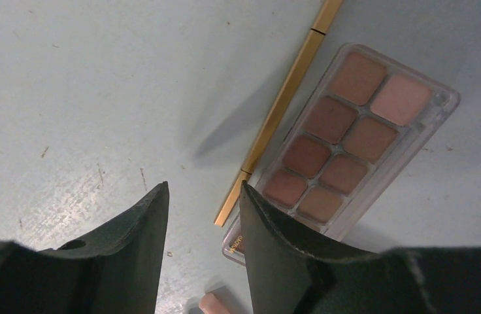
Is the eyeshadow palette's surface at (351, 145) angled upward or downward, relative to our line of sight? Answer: Down
